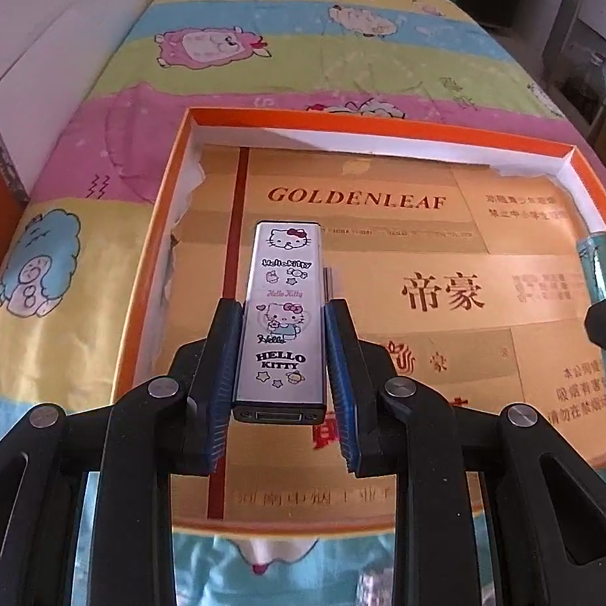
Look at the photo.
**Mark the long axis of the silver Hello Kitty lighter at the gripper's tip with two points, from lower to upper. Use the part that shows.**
(279,425) and (288,220)

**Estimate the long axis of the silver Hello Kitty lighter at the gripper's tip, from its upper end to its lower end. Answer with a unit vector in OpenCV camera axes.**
x=0.00, y=0.80, z=-0.60

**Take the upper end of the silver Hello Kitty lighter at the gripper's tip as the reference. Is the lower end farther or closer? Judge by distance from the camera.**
closer

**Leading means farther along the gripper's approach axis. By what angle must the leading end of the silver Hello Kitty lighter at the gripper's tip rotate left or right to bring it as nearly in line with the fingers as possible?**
turn it left by 3°

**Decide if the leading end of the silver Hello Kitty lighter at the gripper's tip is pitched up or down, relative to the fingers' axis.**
up

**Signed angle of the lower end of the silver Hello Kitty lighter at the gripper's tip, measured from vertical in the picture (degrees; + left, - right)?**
3

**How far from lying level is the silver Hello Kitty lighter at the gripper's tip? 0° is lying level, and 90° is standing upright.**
7°

